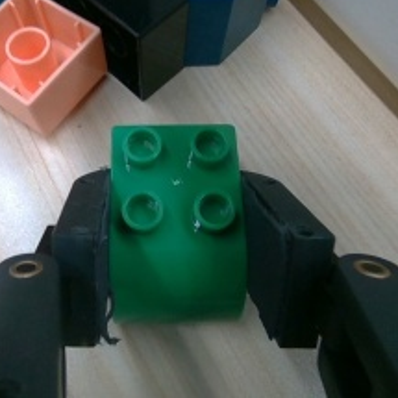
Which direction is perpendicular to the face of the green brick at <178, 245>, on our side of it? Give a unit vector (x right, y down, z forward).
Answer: (0.07, -0.30, -0.95)
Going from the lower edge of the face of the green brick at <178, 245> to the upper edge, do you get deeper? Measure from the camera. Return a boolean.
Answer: True
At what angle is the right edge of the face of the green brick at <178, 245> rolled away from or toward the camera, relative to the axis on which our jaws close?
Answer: 4 degrees toward.
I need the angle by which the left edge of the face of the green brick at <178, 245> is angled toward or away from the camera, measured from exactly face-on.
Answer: 2 degrees toward.
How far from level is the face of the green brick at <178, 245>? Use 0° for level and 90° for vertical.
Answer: 1 degree.
